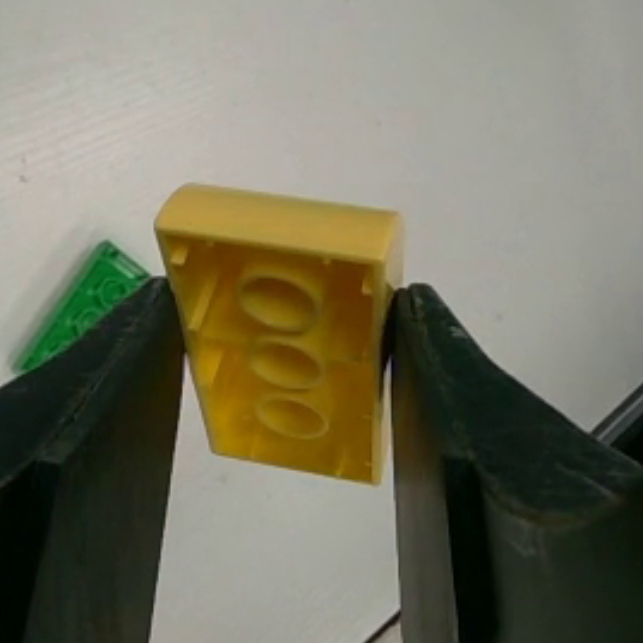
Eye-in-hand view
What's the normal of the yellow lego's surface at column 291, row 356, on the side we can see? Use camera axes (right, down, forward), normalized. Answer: [-0.18, 0.77, -0.61]
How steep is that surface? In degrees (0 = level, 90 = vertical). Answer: 70 deg.
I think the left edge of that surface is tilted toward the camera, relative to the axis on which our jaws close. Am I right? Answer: No.
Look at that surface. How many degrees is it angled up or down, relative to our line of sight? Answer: 54 deg down.
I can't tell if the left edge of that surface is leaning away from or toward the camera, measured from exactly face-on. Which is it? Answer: Away.
